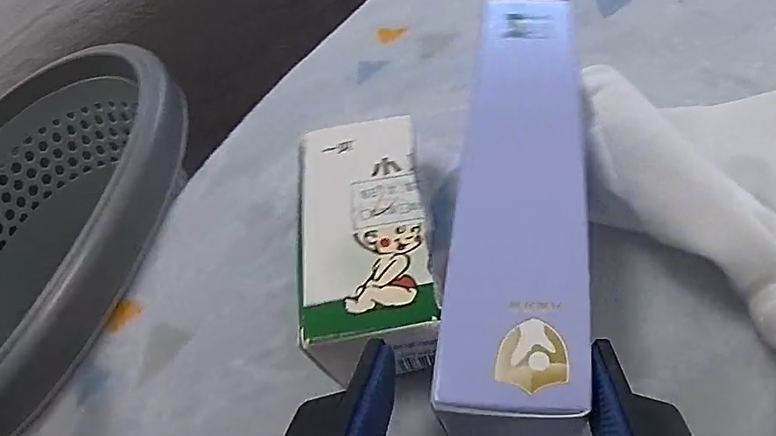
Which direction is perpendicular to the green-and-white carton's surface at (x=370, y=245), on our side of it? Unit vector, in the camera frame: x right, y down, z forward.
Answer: x=-0.21, y=-0.61, z=-0.76
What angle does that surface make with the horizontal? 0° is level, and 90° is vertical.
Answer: 1°
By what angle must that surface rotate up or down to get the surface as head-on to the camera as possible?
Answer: turn it down by 36°
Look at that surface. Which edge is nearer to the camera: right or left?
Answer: the right edge
